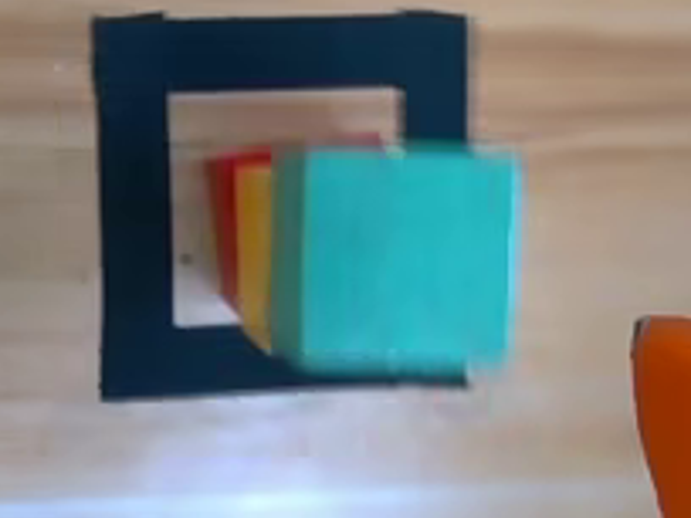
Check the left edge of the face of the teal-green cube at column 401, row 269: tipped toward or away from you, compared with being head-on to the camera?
toward
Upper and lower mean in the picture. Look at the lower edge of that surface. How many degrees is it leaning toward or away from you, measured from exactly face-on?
2° away
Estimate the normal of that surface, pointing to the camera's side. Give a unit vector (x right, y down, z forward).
[0.19, 0.03, -0.98]
